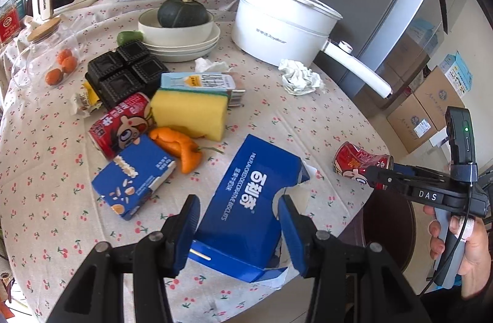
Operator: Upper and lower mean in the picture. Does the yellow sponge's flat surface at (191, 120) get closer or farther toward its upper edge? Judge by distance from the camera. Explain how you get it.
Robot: Normal (right, down, forward): (-0.03, 0.85, -0.53)
Result: Closer
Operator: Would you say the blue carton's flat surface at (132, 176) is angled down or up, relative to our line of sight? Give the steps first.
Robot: Normal (right, down, forward): (0.29, -0.46, -0.84)
Result: Up
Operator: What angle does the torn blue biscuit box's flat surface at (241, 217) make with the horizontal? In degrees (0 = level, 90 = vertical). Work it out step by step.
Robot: Normal (right, down, forward): (0.25, -0.54, -0.81)
Up: (0.27, -0.44, -0.86)
Result: 7°
